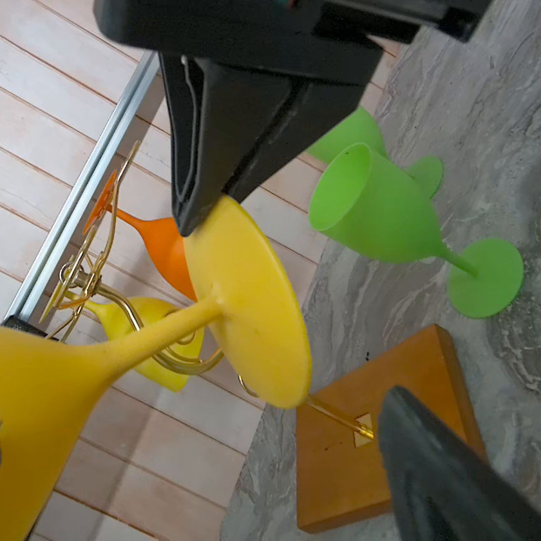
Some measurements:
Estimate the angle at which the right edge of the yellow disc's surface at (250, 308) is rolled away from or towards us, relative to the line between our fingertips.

54 degrees towards.

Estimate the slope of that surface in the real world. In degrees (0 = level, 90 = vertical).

47 degrees.

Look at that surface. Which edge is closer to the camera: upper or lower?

Upper.

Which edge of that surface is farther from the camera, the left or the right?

Left.

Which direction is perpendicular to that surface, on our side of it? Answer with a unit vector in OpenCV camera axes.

[-0.71, 0.36, -0.61]

